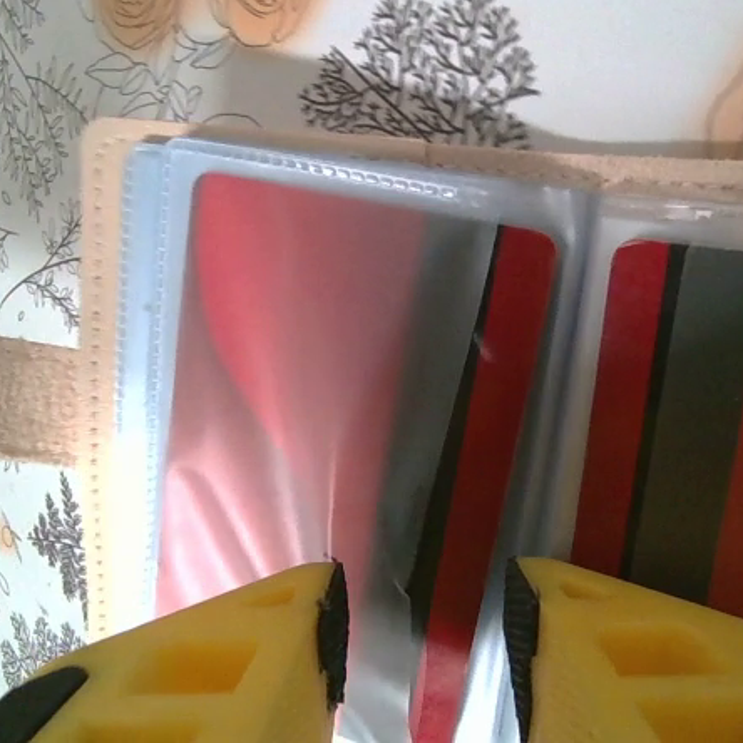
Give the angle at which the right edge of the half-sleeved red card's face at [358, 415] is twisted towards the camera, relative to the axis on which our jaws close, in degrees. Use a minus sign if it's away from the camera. 27
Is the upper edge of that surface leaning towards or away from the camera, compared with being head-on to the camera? Towards.
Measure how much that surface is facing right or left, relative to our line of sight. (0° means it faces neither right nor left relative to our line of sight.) Left by 33 degrees.
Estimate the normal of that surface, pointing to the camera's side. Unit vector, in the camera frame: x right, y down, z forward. [-0.52, 0.17, -0.84]
